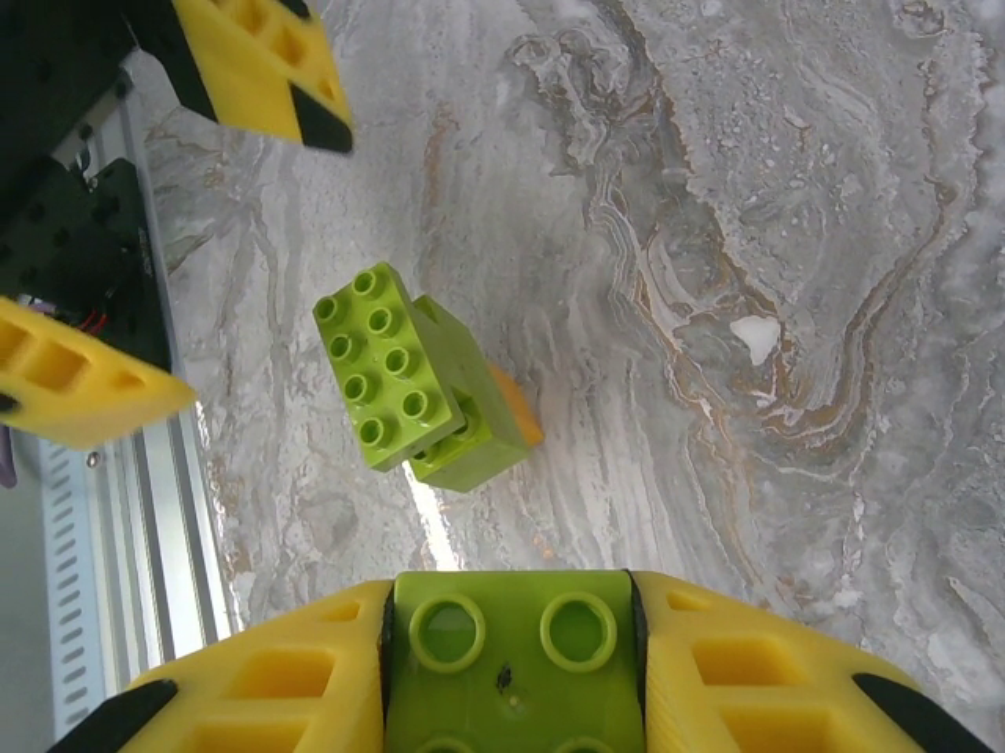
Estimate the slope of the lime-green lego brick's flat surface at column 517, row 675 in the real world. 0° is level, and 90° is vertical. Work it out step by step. Normal (right, down, forward): (0.00, -0.49, -0.87)
Up: (-0.38, -0.28, -0.88)
Result: 25 degrees
